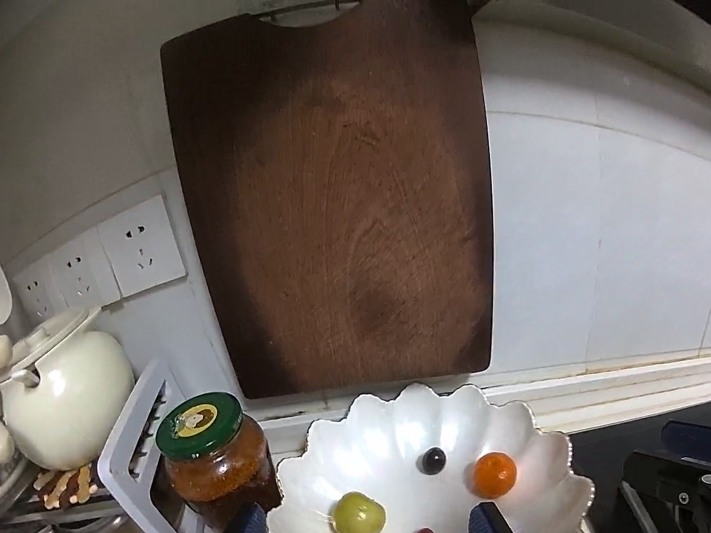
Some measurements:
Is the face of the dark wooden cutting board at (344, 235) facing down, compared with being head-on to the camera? Yep.
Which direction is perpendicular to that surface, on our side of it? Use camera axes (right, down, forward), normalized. [0.01, 0.26, -0.96]
